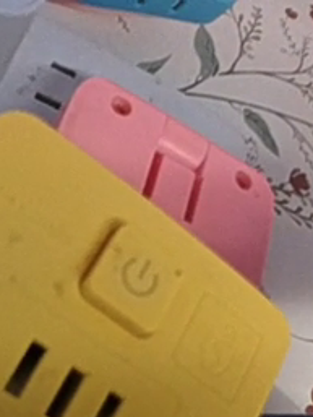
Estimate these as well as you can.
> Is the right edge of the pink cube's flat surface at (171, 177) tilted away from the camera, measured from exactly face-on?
Yes.
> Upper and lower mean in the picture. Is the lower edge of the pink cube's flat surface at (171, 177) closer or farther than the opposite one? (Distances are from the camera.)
Closer.
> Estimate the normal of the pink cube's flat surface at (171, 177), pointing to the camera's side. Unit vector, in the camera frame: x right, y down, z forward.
(0.52, -0.35, -0.78)
